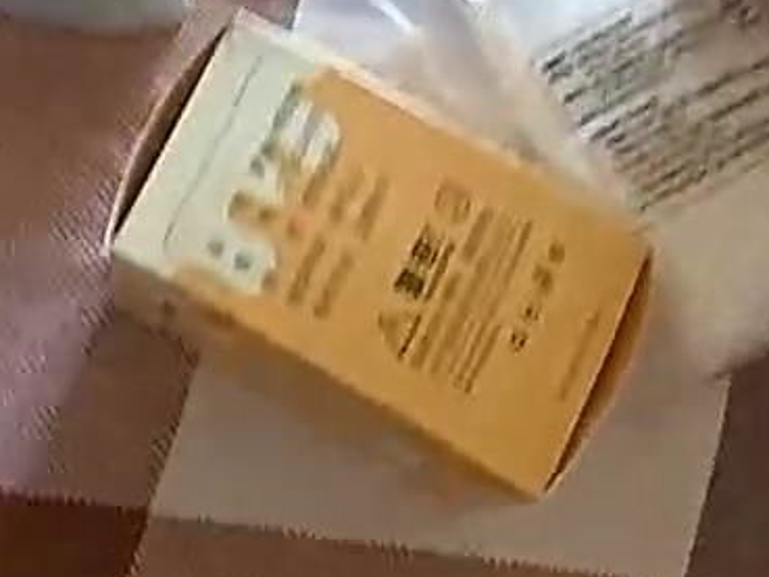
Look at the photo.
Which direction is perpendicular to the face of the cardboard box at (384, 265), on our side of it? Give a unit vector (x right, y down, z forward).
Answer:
x=0.20, y=-0.21, z=-0.96
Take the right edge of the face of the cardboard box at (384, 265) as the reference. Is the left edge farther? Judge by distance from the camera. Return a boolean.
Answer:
False
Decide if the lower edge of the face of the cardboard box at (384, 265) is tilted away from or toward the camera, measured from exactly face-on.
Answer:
Toward
